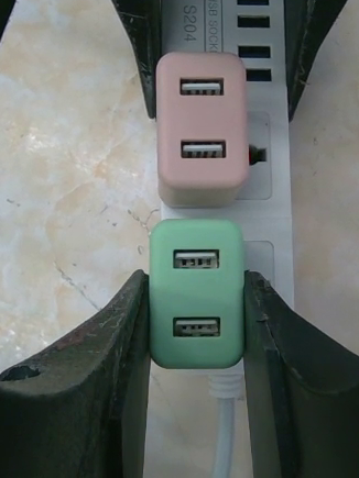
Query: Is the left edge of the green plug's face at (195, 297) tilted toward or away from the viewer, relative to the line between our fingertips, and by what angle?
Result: Toward the viewer by 2 degrees.
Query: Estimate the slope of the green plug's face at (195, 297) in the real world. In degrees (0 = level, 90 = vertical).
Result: 2 degrees.
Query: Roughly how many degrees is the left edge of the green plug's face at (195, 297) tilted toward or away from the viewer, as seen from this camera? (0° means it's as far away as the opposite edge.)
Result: 0 degrees.
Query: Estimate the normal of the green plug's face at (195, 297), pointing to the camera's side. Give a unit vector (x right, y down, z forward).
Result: [-0.03, 0.02, -1.00]
